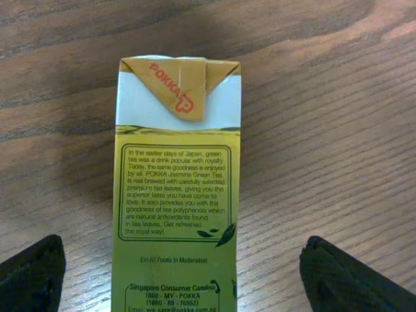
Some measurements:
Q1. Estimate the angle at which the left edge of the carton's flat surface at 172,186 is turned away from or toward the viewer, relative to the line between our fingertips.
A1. Toward by 3 deg.

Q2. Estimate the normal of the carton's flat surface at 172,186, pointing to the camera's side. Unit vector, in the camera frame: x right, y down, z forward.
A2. (0.14, -0.04, -0.99)

